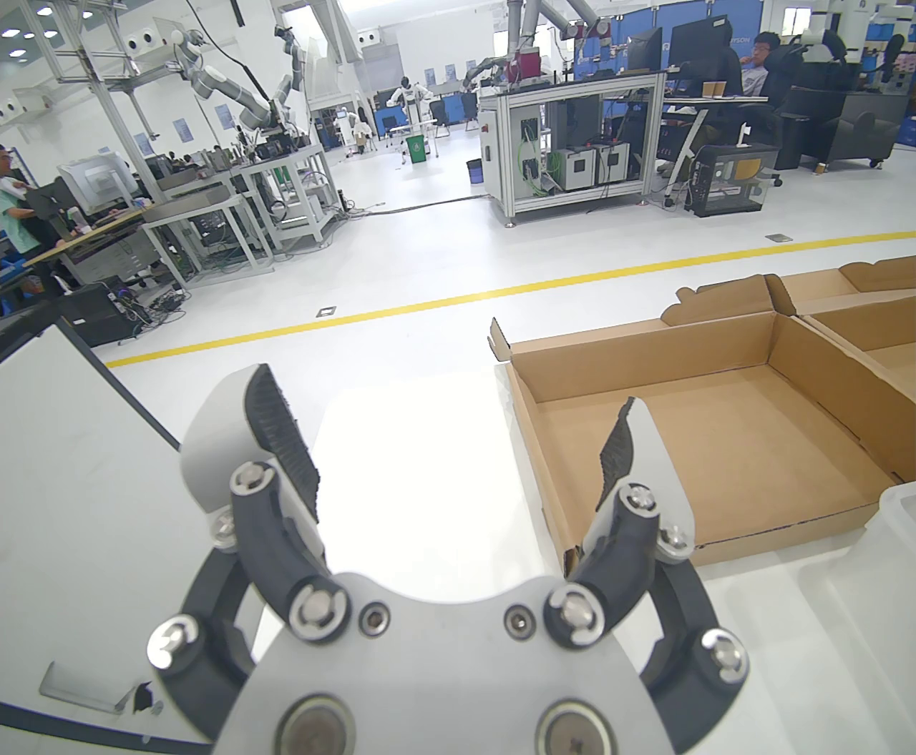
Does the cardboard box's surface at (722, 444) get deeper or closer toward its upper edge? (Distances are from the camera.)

Deeper

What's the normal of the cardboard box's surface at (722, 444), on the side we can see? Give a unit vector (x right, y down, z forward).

(-0.16, -0.76, -0.63)

